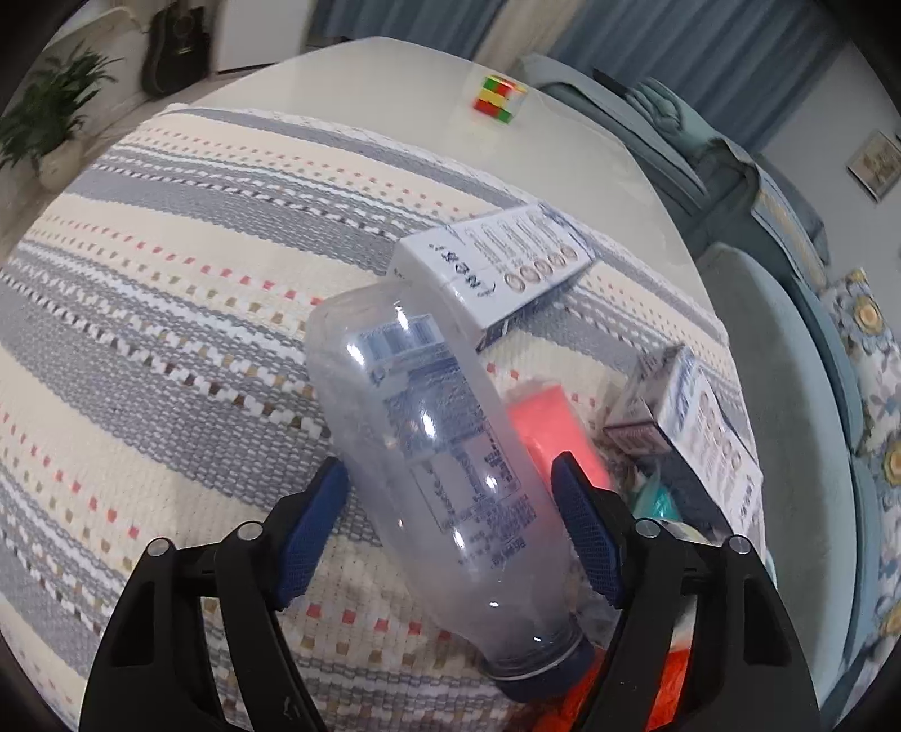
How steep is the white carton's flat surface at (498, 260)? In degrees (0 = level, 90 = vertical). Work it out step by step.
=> Normal (right, down, forward): x=0.39, y=-0.44, z=-0.81
Up: x=0.36, y=-0.46, z=-0.81
Result: 2 degrees
